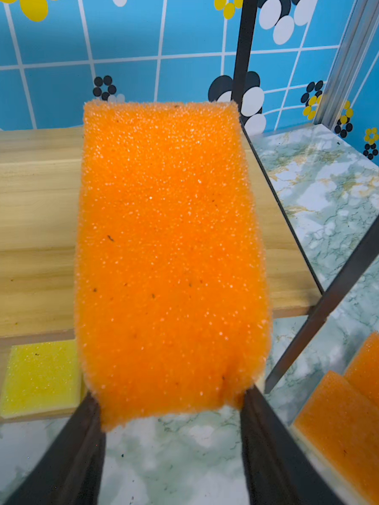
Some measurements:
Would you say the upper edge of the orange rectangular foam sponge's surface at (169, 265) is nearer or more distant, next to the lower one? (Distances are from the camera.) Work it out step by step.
Normal (right, down, forward): x=0.15, y=-0.36, z=-0.92
Result: More distant.

